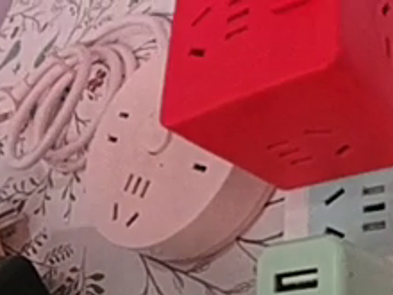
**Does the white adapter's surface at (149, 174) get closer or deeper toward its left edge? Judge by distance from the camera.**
Deeper.

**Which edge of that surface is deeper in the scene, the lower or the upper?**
Upper.

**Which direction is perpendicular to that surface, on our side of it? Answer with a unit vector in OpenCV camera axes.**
[-0.65, -0.37, -0.66]

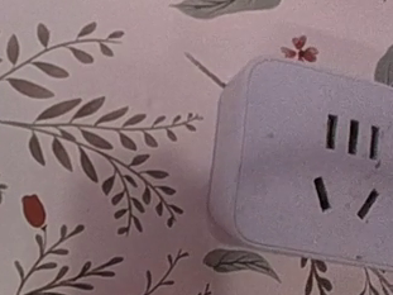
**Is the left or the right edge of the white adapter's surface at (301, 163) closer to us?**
Left.

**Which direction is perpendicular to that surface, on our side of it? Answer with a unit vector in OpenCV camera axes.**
[0.18, -0.03, -0.98]

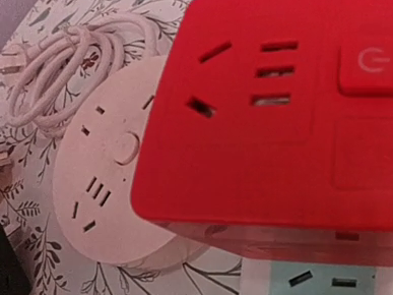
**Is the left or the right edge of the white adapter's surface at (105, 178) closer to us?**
Right.

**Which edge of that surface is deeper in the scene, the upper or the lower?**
Upper.

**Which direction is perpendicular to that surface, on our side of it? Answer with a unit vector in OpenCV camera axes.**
[-0.44, -0.39, -0.81]

